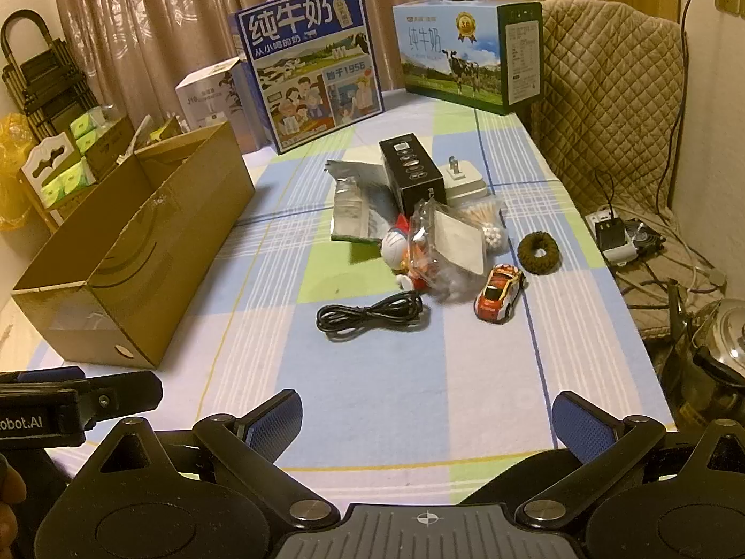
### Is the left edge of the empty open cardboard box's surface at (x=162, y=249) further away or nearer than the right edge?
Nearer

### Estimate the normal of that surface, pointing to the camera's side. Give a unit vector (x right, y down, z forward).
[0.97, -0.05, -0.24]

